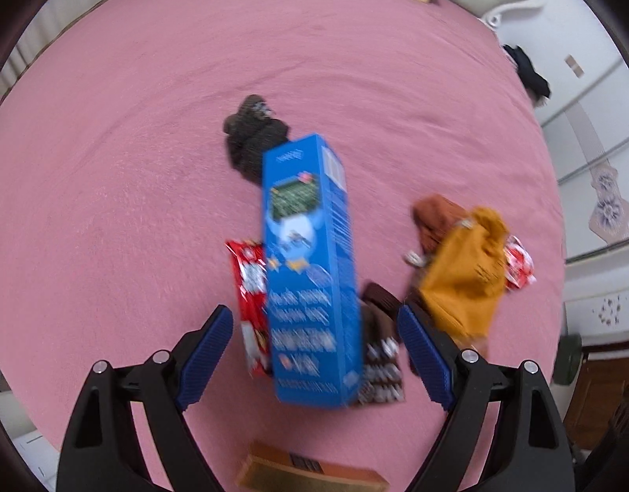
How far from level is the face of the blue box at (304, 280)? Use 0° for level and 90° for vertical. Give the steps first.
Normal (right, down, forward): x=-0.39, y=-0.16, z=-0.91
Up: x=0.19, y=-0.23, z=-0.96
Result: 34°.
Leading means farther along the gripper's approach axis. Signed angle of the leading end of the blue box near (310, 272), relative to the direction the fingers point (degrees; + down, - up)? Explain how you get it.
Ends: upper (299, 135); lower (323, 408)
Axis, lower to upper (right, down, forward): x=-0.09, y=-0.97, z=0.21
Fingers: x=0.00, y=-0.27, z=0.96
Result: -62
